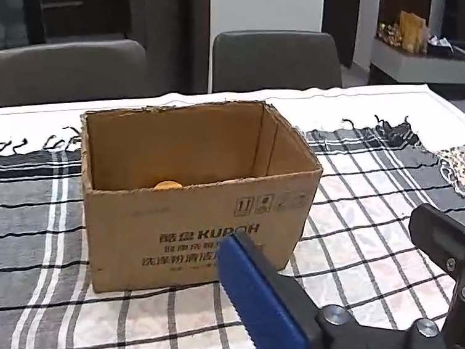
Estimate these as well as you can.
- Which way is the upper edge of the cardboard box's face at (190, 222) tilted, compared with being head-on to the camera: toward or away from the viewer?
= toward
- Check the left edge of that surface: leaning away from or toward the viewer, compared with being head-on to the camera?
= toward
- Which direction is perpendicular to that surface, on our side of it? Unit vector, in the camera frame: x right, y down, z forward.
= (0.30, 0.61, -0.73)
